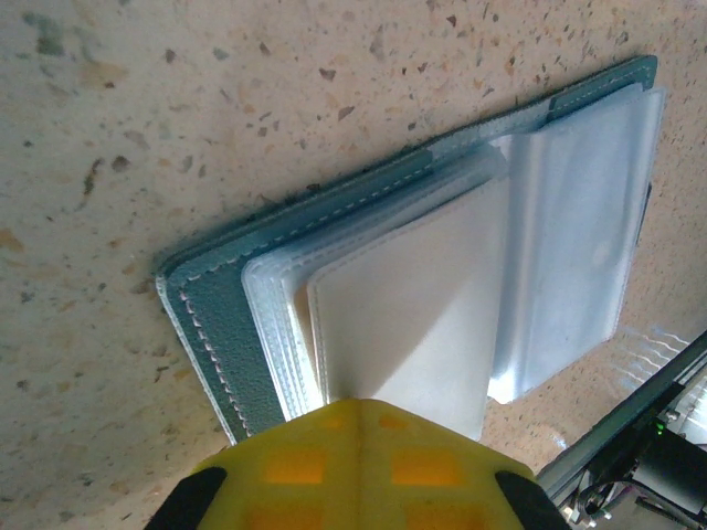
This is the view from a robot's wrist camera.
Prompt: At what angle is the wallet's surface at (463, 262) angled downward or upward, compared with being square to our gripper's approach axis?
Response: 0 deg

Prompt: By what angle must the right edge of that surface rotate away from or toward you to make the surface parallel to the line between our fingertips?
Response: turn it toward me by 38 deg

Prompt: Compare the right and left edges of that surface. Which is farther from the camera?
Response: right

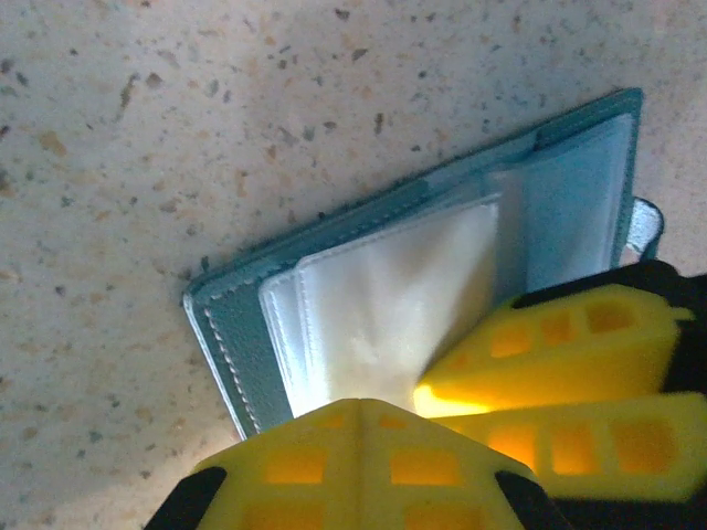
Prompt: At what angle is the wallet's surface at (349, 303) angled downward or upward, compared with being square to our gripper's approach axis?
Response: up by 7 deg

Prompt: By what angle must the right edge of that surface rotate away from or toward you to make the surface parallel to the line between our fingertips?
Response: turn it toward me by 30 deg

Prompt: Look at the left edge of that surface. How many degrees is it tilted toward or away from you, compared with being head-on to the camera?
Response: toward by 31 deg

